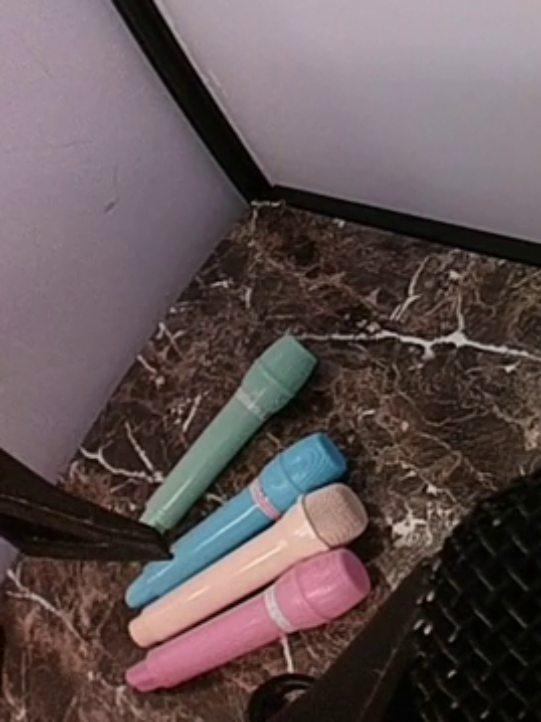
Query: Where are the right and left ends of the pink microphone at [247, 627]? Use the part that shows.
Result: [364, 568] and [128, 683]
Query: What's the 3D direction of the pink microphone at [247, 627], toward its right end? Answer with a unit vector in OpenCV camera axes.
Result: (0.78, -0.49, -0.40)
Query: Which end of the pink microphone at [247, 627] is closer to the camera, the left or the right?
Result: Right
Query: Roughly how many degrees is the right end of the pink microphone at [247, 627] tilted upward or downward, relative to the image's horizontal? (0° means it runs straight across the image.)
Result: Up by 26°
